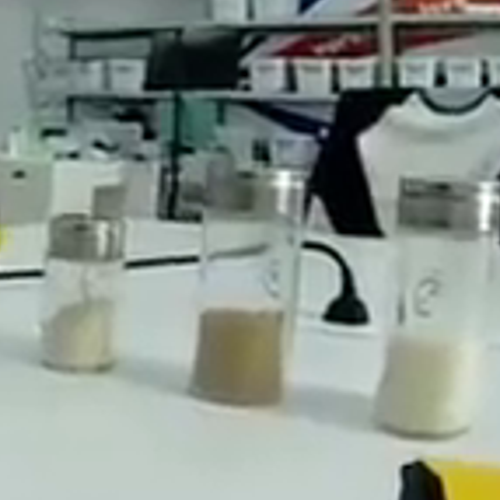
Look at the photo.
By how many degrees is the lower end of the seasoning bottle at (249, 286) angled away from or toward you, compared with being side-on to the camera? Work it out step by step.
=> Ends: lower (238, 405); upper (256, 167)
Axis, upper to lower (right, down, forward): [-0.05, 0.99, 0.11]
Result: away from me by 9°
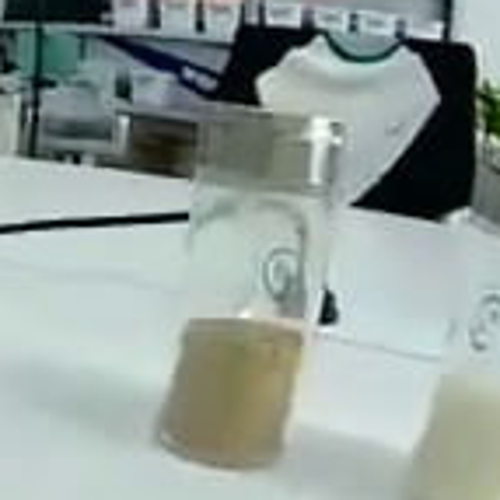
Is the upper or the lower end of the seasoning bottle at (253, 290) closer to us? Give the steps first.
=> Ends: upper (271, 111); lower (217, 467)
Axis, lower to upper (right, down, forward): [0.13, -0.98, -0.17]
Result: the upper end
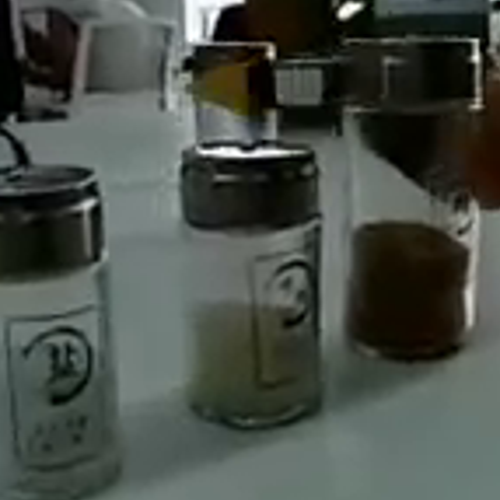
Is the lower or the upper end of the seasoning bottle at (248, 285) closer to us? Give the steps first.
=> Ends: upper (240, 142); lower (255, 428)
Axis, lower to upper (right, down, forward): [-0.06, -0.97, -0.24]
Result: the upper end
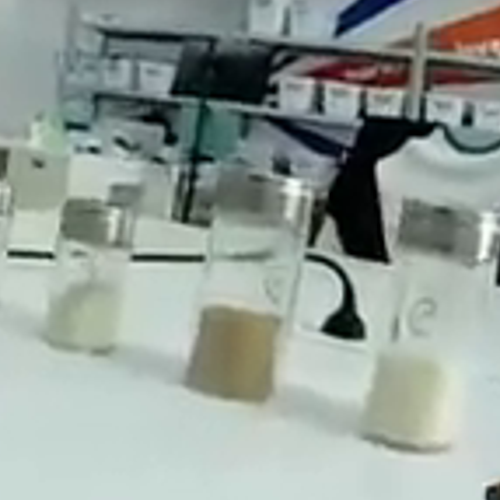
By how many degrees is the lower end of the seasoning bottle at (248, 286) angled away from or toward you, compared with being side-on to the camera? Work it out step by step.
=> Ends: lower (223, 398); upper (269, 174)
Axis, upper to lower (right, down, forward): [-0.19, 0.98, 0.09]
Result: away from me by 8°
